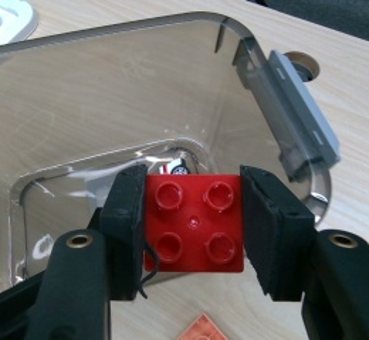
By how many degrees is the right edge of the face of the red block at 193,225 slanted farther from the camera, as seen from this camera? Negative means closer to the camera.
4
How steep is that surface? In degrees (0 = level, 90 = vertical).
21 degrees.
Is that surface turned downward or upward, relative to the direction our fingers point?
Up.
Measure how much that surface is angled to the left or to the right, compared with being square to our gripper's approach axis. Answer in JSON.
{"direction": "left", "degrees": 1}
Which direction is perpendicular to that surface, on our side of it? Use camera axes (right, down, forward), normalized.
(0.04, -0.10, -0.99)
